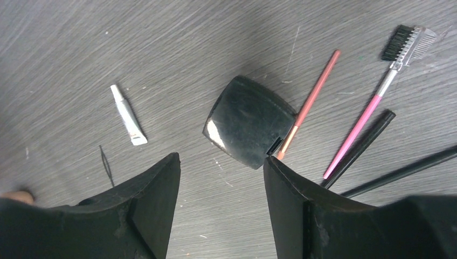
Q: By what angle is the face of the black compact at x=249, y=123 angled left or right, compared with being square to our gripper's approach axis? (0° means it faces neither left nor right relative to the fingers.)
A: Left by 20°
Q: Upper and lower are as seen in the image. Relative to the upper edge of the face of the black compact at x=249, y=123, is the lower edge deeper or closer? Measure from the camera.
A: Deeper
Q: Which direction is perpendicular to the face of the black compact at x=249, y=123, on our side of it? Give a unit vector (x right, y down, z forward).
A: [-0.29, 0.35, -0.89]
